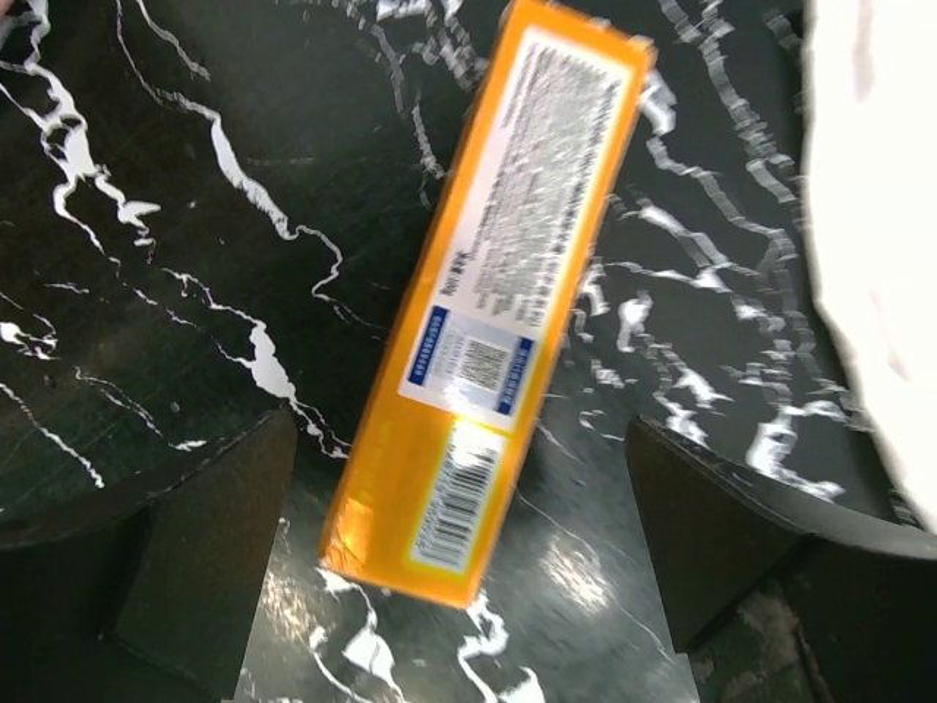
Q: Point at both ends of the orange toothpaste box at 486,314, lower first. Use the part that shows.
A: 388,590 and 591,17
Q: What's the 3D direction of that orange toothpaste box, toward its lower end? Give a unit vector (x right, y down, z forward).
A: x=-0.33, y=0.94, z=-0.05
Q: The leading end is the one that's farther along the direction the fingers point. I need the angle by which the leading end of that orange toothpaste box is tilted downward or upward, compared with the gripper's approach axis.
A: 38° upward
